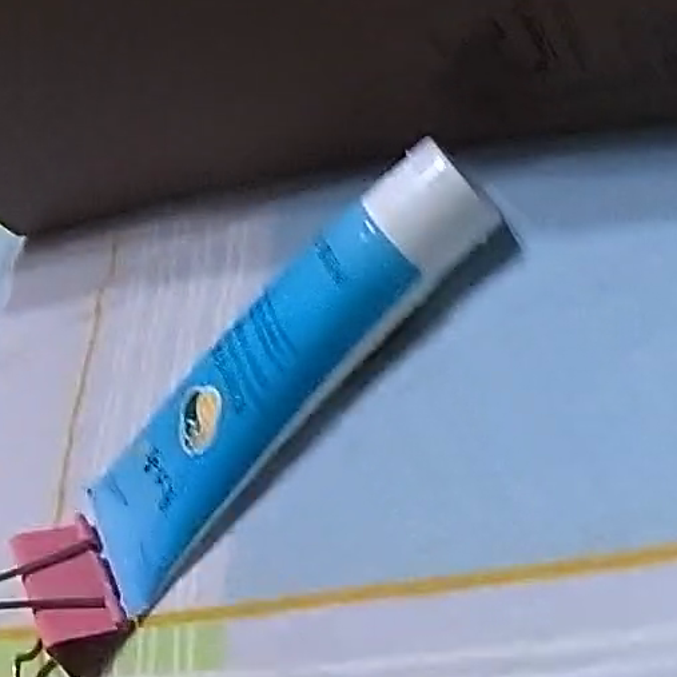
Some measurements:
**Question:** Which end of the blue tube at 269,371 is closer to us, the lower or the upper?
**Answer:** the upper end

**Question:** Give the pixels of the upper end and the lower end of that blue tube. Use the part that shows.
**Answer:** 465,177 and 91,579

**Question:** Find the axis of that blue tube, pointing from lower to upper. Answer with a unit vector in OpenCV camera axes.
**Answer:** [0.67, -0.66, -0.35]

